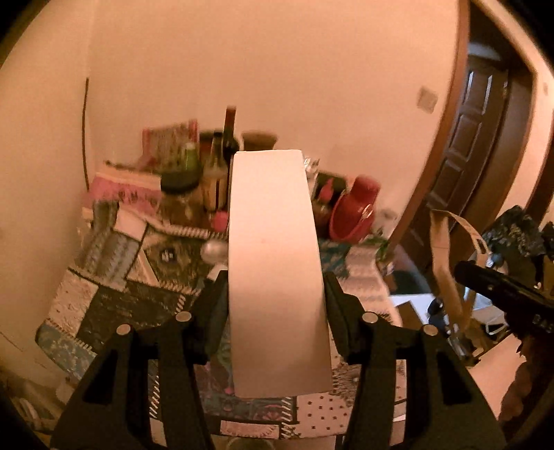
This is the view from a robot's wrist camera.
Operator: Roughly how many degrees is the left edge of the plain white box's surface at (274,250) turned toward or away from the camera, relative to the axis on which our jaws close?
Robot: toward by 2 degrees
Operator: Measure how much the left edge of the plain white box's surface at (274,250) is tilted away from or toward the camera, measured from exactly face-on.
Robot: toward by 2 degrees
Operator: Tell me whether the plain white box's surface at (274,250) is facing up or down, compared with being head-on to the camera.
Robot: up
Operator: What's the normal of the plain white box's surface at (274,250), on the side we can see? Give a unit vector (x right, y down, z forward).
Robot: [0.04, -0.44, -0.90]
